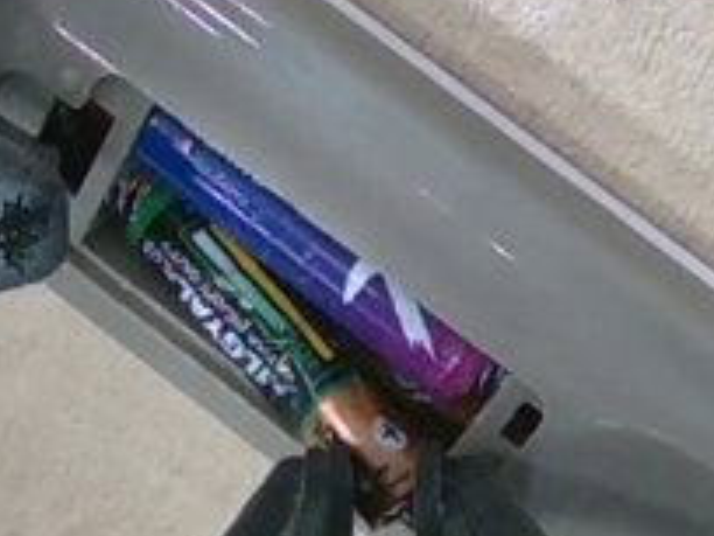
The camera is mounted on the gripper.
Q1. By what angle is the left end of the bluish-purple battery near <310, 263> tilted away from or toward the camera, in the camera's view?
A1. 7° away from the camera

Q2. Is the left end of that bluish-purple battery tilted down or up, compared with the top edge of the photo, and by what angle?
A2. 39° up

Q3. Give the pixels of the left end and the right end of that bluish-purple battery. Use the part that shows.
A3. <142, 126> and <479, 399>

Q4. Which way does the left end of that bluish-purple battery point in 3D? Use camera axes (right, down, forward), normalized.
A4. [-0.77, -0.63, 0.09]

